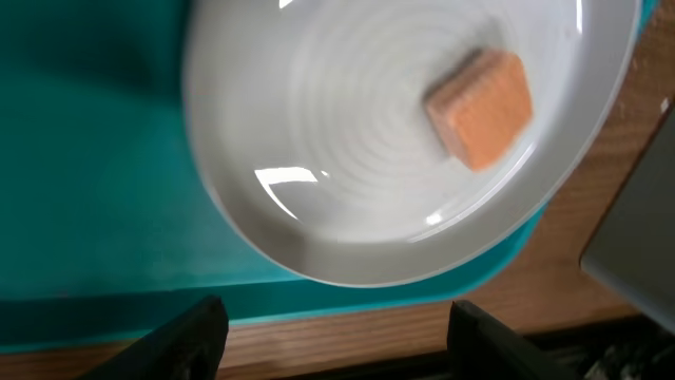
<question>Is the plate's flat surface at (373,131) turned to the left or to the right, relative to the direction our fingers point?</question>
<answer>right</answer>
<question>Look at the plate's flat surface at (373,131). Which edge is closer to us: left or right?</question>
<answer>left</answer>
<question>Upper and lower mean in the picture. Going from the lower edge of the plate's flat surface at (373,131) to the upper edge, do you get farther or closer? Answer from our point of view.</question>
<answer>closer</answer>
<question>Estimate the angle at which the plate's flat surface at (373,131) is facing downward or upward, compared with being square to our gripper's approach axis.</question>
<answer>down by 6 degrees</answer>
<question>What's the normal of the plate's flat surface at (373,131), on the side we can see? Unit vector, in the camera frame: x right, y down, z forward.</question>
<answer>[0.29, 0.50, -0.82]</answer>
